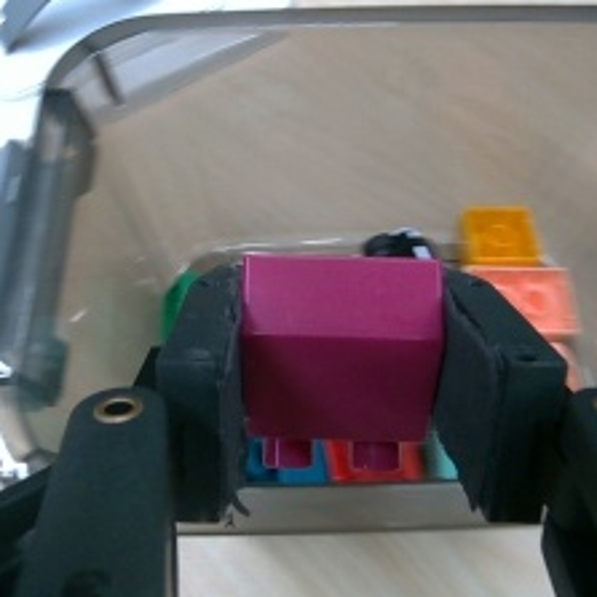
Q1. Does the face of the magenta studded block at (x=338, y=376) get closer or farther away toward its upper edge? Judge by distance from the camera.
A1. Closer.

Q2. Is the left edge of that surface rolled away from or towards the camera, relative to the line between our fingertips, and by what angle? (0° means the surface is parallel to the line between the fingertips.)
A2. 2 deg away from the camera.

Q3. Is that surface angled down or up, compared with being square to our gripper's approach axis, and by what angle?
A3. 8 deg down.

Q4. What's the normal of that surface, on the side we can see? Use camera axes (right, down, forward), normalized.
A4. x=-0.02, y=0.48, z=-0.88

